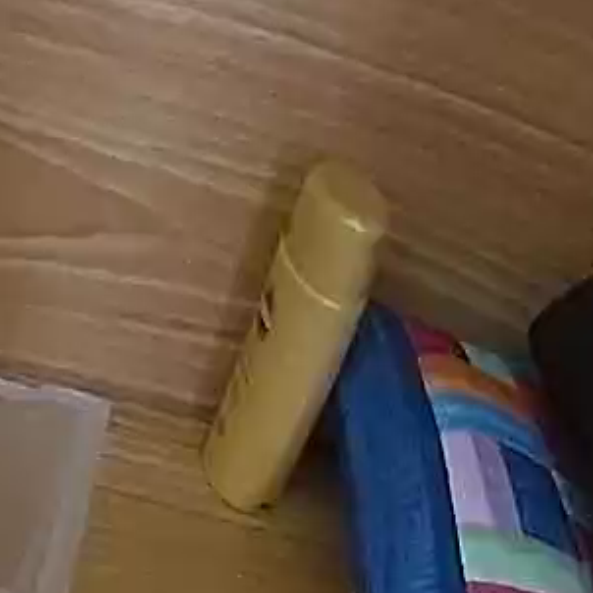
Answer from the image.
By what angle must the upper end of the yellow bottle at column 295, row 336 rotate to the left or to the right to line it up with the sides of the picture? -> Turn it to the left by 20 degrees.
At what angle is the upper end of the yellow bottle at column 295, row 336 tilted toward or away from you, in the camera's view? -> Toward me by 26 degrees.
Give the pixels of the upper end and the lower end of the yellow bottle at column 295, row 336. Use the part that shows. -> column 351, row 167 and column 229, row 503
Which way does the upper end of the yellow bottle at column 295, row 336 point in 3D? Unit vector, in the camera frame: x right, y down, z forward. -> x=0.33, y=-0.85, z=-0.40
